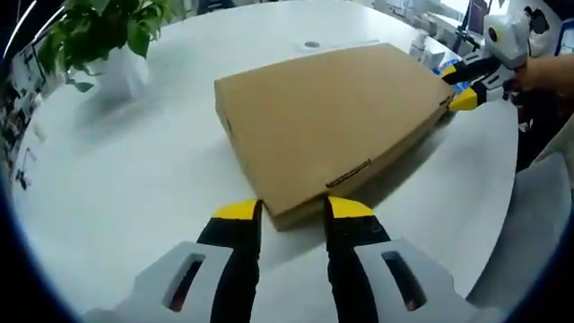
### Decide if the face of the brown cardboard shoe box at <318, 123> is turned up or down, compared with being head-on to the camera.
Up

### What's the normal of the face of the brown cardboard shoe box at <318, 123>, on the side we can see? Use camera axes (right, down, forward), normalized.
(0.00, -0.49, -0.87)

